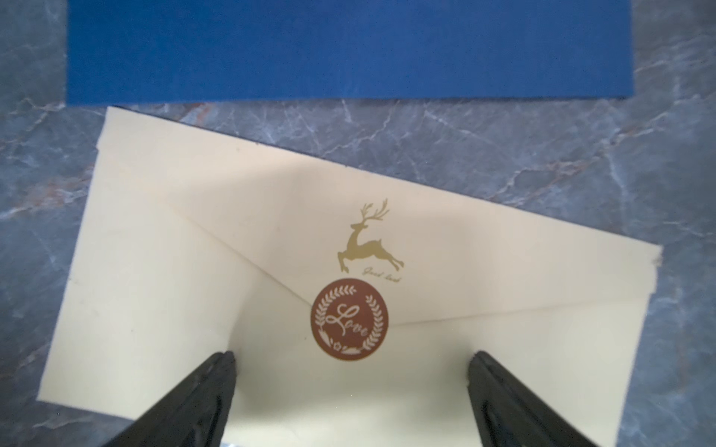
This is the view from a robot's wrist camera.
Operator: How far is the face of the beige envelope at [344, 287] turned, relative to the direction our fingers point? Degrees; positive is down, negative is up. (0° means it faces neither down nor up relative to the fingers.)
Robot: -26
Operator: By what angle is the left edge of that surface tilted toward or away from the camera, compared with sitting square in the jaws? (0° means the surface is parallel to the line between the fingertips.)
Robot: 0 deg
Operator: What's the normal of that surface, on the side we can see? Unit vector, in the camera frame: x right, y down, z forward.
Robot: (0.02, 0.00, -1.00)
